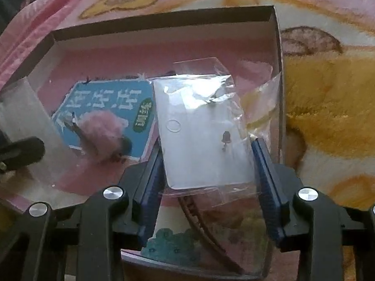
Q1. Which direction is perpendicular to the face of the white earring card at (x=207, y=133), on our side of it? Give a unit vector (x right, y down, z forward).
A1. (0.05, -0.45, -0.89)

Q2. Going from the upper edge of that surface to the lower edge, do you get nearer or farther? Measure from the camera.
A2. Nearer

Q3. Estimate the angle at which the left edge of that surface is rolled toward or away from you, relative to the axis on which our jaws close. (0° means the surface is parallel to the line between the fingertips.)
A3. 6 deg toward me

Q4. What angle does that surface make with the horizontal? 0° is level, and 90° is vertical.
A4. 18 deg

